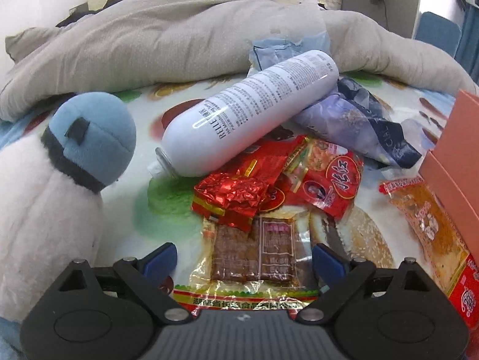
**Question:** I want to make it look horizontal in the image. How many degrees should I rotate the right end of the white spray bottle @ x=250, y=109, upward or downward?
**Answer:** turn it downward by 31°

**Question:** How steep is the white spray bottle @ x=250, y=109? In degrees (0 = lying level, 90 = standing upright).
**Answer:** 10°

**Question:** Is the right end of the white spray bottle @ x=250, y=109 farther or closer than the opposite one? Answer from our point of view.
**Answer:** farther

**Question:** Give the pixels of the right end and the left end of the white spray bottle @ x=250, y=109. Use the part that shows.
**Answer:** x=335, y=63 and x=169, y=162

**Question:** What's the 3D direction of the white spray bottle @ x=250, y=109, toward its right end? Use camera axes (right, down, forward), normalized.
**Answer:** (0.75, -0.58, 0.31)

